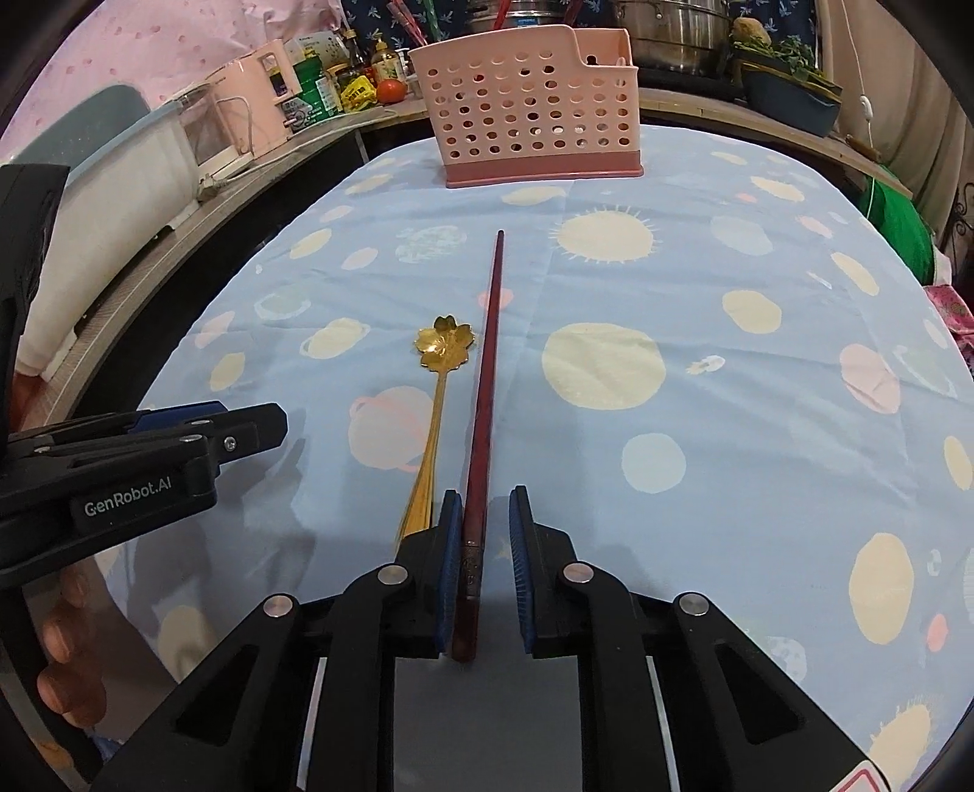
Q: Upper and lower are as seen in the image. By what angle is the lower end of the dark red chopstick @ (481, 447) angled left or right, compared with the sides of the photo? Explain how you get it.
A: Ends: lower (463, 662); upper (500, 230)
Result: Left by 5°.
